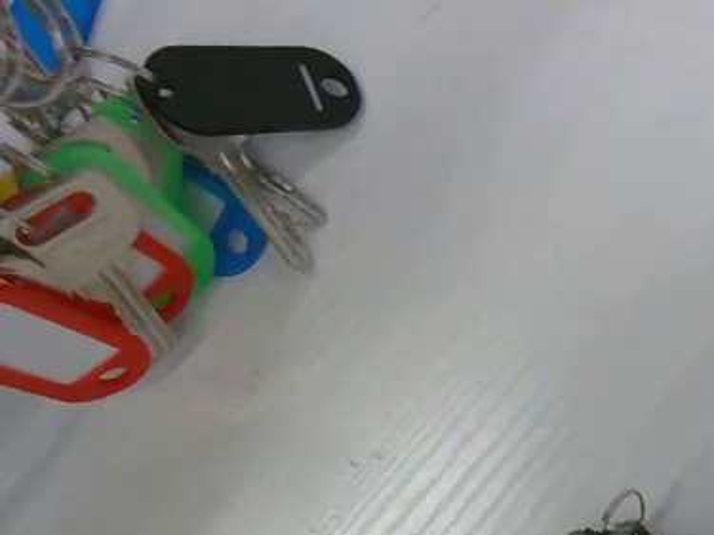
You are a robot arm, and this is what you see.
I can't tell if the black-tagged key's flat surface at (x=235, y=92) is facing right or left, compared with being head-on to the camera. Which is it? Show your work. Normal (right, down, forward): (0.30, -0.45, -0.84)
Result: right
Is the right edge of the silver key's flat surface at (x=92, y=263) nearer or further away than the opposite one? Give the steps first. Normal (right, down, forward): (0.77, 0.29, -0.58)
Result: further away
